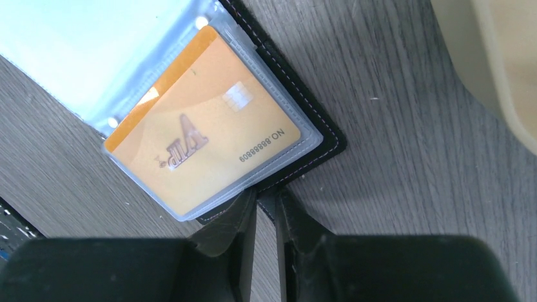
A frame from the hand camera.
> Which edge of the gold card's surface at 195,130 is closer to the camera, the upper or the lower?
the upper edge
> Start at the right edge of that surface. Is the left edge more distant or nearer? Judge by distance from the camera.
more distant
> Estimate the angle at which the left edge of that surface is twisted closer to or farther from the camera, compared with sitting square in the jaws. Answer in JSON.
{"direction": "farther", "degrees": 9}
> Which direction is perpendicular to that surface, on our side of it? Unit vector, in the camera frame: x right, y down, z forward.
(-0.16, 0.51, -0.84)
